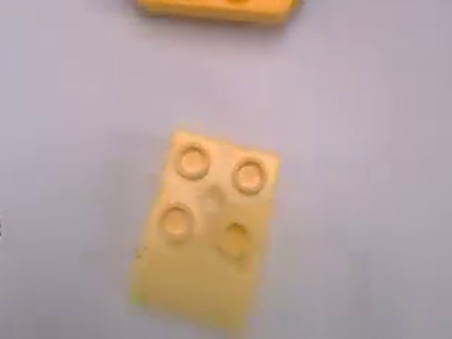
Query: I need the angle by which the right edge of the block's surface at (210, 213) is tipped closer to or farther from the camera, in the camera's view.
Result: 1 degree closer
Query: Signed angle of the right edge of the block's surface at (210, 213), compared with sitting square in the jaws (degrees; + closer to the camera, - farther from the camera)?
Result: -3
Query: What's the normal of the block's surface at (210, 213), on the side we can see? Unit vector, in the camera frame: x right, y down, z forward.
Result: x=0.00, y=-0.06, z=-1.00
